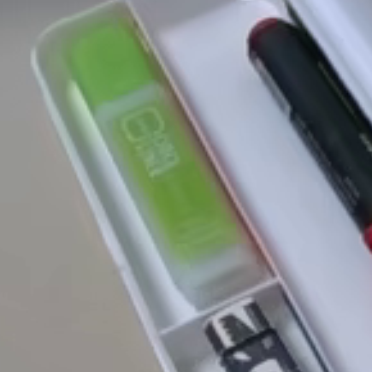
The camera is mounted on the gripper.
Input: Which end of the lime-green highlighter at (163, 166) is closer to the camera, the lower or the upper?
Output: Lower
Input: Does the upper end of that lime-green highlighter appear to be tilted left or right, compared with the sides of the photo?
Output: Left
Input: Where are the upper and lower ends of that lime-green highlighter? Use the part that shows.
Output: (92, 23) and (230, 297)
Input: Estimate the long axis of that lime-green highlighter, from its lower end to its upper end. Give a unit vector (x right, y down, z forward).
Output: x=-0.32, y=-0.65, z=0.69
